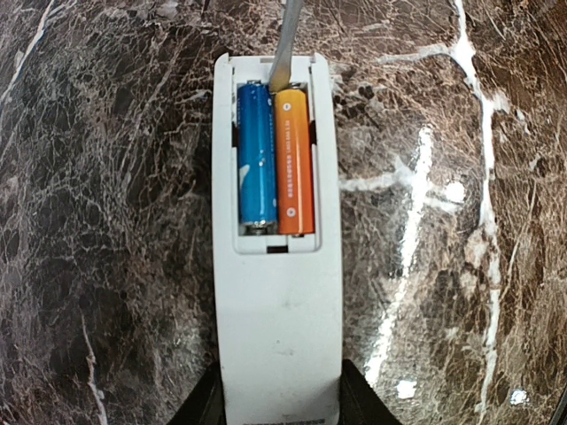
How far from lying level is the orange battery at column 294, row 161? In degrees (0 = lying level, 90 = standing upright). 1°.
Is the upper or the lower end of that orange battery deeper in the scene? Upper.
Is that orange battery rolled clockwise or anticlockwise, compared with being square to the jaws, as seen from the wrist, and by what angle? Anticlockwise by 2°.
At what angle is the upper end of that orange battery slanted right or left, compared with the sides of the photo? Left by 4°.
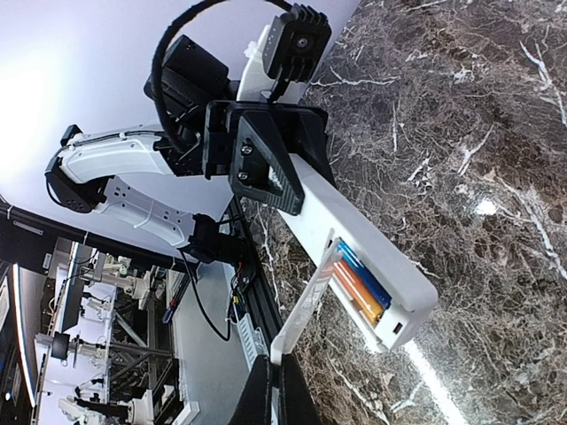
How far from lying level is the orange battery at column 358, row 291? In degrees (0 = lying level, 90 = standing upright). 6°.
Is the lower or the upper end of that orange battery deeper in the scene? Upper.
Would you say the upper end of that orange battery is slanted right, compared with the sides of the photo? Nope.
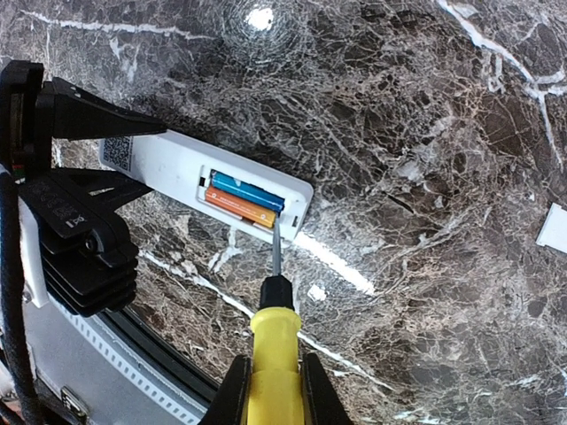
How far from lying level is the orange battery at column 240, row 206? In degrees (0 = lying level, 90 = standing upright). 0°.
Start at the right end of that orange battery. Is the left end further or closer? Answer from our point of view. Further.
